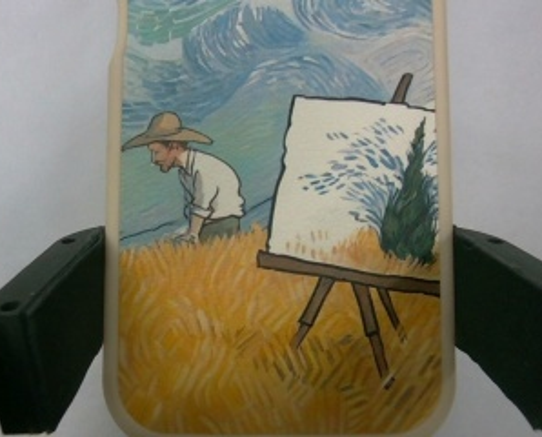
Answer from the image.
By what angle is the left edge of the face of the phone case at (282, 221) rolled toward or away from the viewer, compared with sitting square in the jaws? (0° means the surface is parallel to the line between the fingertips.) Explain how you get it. Normal (right, down, forward): x=0.06, y=-0.07, z=-1.00
Line between the fingertips: x=1.00, y=0.00, z=0.07
Result: 1° away
